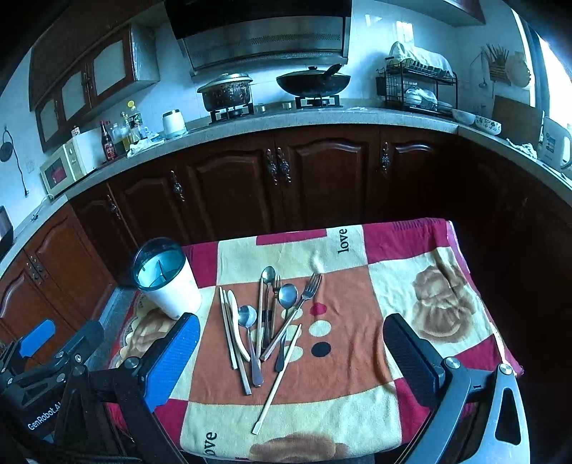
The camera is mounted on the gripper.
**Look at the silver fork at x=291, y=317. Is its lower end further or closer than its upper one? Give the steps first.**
Ends: lower x=261, y=360; upper x=319, y=273
Axis, upper to lower (right, down, forward): [-0.50, 0.50, -0.71]
Result: Closer

